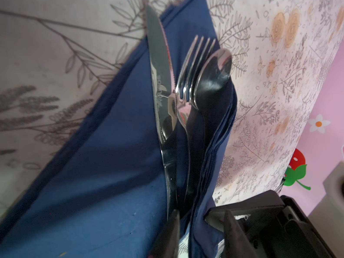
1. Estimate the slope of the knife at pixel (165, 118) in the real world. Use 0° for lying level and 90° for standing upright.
0°
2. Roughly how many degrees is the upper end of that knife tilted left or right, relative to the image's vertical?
left by 5°
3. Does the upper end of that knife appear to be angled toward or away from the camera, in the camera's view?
toward
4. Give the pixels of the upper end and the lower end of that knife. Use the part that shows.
(156, 5) and (173, 217)
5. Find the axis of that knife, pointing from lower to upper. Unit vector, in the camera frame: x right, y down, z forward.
[-0.06, -0.90, -0.44]
